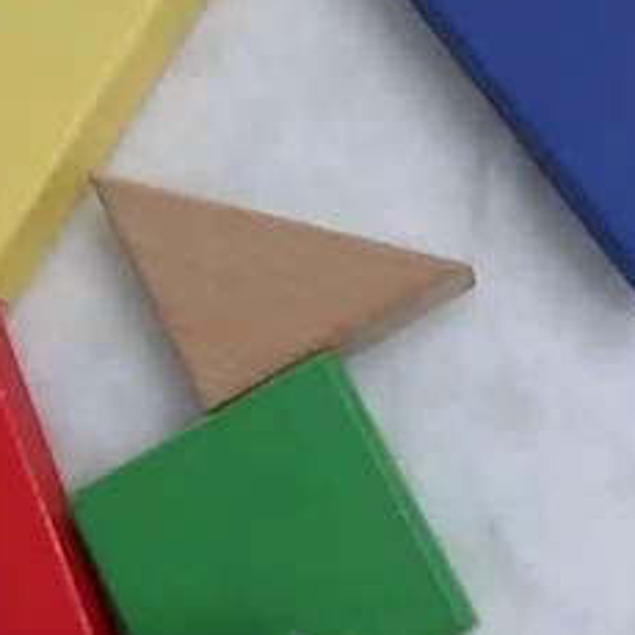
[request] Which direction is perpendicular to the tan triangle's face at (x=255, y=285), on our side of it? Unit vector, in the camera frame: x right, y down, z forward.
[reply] [-0.17, -0.36, -0.92]
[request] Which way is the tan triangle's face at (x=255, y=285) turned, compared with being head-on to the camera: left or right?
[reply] left
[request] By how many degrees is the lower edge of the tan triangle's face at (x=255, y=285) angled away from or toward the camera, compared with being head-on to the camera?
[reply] toward the camera by 23 degrees
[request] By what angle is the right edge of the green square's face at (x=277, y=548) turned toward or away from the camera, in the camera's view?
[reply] toward the camera by 17 degrees
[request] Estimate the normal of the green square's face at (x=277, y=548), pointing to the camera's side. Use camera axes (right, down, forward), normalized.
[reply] [-0.26, -0.24, -0.94]
